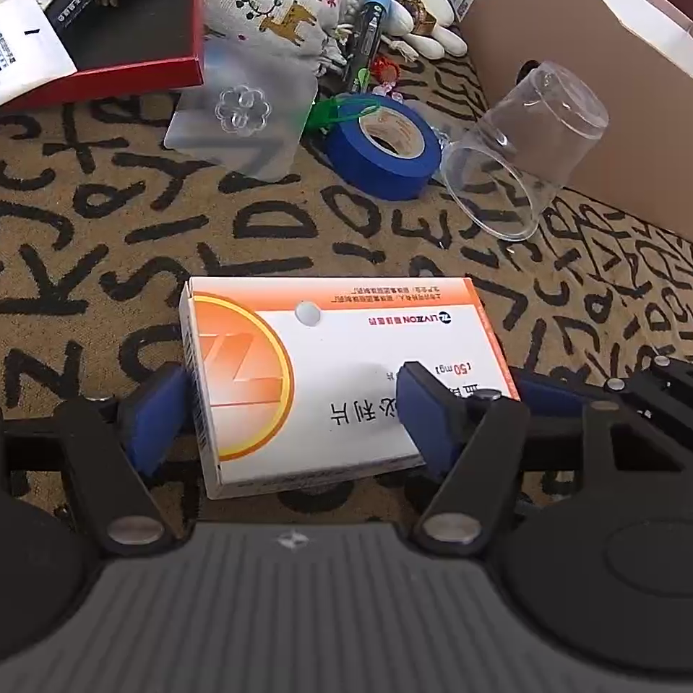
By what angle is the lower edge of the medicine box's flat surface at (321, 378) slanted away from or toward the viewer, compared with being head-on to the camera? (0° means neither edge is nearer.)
toward by 23°

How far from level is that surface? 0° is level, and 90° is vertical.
3°

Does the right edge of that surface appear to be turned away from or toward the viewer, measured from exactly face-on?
away

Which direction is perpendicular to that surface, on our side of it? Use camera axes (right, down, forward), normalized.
(0.41, -0.41, -0.82)

